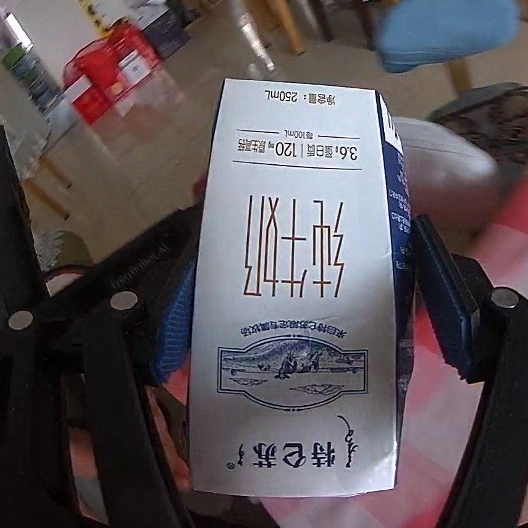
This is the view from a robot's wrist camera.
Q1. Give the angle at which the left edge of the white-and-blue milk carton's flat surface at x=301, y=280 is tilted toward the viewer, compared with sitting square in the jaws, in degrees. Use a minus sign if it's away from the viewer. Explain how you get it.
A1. Normal (right, down, forward): x=0.01, y=-0.18, z=-0.98
Line between the fingertips: x=0.99, y=0.03, z=-0.13
Result: 8

